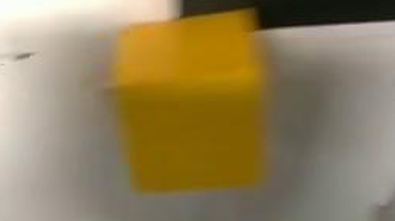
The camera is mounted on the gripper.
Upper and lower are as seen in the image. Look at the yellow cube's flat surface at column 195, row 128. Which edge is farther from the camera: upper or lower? the lower edge
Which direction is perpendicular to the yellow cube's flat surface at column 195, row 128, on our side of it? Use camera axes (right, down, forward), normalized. [0.07, 0.54, -0.84]
